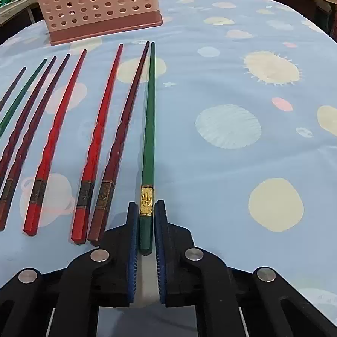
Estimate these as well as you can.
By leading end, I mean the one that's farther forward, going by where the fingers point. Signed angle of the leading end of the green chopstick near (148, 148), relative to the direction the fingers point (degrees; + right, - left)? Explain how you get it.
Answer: Ends: upper (152, 42); lower (144, 255)
Axis, lower to upper (right, down, forward): x=-0.02, y=-0.81, z=0.59
Fingers: x=-0.09, y=-0.32, z=0.94
Result: 2
